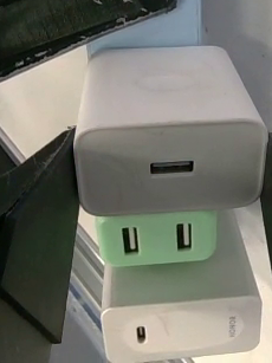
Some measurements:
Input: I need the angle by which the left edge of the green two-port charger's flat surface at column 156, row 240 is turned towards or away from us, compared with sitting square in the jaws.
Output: Towards us by 4 degrees.
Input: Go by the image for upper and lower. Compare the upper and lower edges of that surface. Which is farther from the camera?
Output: The lower edge.
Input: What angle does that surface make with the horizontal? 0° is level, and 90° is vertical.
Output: 45 degrees.
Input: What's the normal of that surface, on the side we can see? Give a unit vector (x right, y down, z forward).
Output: (-0.02, 0.55, -0.84)
